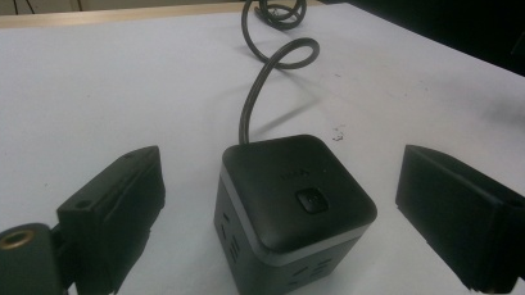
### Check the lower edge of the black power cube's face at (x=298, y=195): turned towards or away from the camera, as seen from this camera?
Towards

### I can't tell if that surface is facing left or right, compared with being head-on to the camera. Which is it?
Right

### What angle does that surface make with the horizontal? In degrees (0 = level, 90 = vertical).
1 degree

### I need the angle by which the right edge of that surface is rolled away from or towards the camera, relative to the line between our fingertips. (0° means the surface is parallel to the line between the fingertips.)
9 degrees away

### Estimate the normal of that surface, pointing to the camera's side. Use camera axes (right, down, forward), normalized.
[0.18, -0.70, -0.69]

